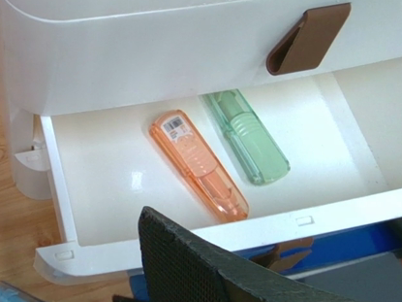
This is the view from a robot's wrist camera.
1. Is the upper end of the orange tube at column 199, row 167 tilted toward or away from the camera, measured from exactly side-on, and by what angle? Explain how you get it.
Ends: upper column 161, row 116; lower column 239, row 221
Axis, lower to upper (right, down, forward): x=-0.58, y=-0.82, z=-0.03
Result: toward the camera by 3°
